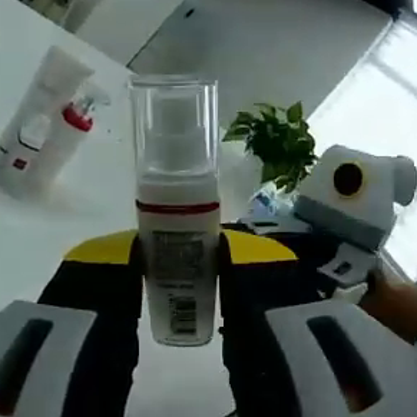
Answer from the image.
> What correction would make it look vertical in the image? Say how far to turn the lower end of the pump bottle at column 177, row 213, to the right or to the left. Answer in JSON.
{"turn": "left", "degrees": 3}
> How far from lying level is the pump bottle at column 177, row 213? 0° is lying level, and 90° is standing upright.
45 deg
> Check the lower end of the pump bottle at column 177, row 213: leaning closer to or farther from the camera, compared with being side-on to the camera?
farther
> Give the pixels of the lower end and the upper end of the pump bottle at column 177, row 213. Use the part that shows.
column 185, row 346 and column 170, row 78
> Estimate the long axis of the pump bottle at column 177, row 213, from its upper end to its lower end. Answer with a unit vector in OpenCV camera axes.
x=0.02, y=0.91, z=0.42
